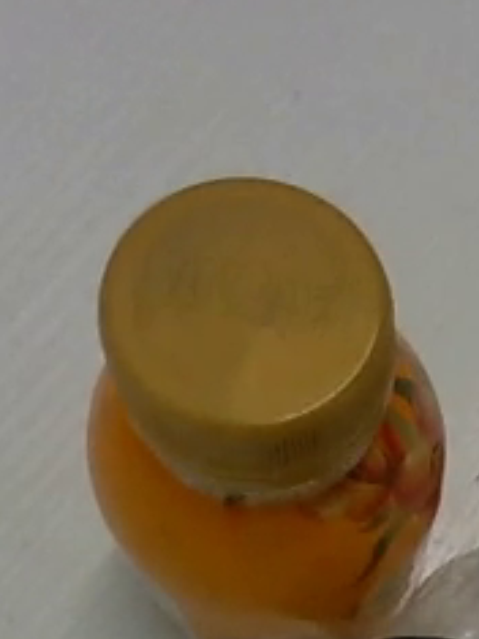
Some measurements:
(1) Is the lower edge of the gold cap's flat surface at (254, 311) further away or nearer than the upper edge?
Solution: Nearer
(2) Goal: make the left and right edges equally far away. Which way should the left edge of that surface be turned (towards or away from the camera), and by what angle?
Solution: Turn it 3° towards the camera
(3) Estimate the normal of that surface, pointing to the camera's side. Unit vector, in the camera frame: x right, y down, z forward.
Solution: (-0.06, -0.39, -0.92)
